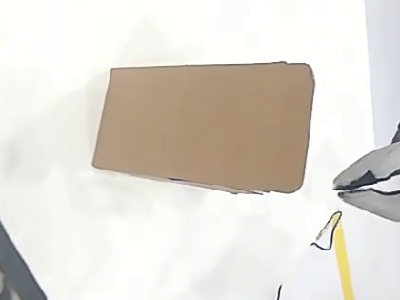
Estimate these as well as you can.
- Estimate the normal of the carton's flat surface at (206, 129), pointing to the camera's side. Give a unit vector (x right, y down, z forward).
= (-0.61, -0.15, -0.78)
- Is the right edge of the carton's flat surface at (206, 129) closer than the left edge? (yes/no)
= yes
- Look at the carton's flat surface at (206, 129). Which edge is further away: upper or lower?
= the upper edge
